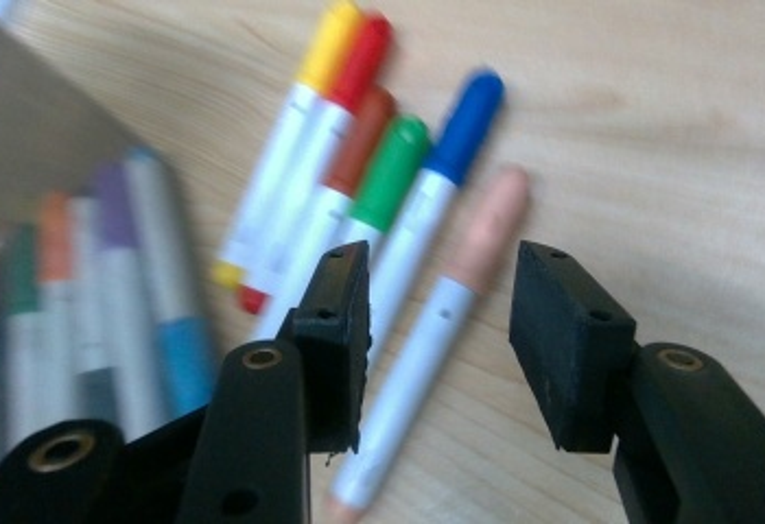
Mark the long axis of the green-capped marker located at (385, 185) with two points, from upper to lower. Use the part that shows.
(417, 118) and (354, 250)
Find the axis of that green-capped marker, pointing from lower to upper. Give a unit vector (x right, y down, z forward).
(0.42, -0.90, 0.11)
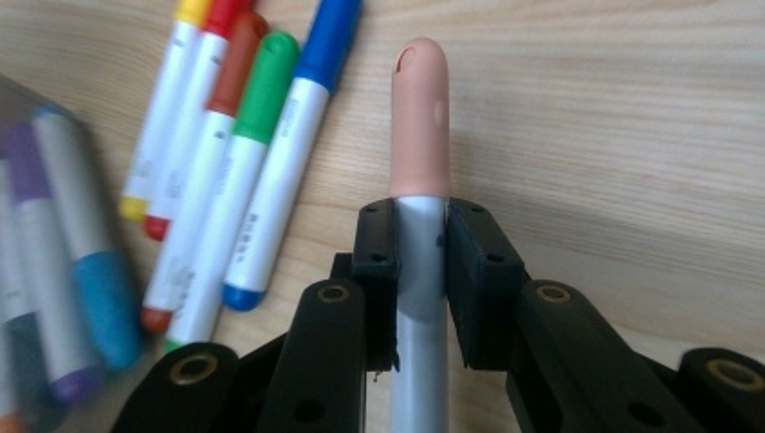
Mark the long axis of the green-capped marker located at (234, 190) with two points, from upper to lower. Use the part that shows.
(283, 32) and (185, 353)
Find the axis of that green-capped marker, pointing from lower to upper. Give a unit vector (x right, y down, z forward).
(0.26, -0.96, 0.09)
